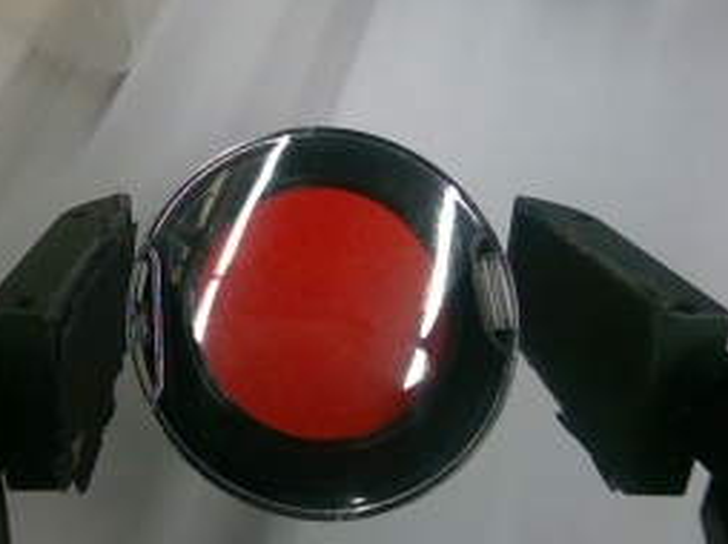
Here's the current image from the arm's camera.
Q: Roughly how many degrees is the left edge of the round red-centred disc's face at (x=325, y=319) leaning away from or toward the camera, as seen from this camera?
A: toward by 6°
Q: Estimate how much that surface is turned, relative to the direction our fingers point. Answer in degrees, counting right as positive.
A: 1
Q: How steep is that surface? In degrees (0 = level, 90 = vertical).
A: 7°
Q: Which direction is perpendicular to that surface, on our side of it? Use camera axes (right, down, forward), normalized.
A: (0.17, -0.19, -0.97)
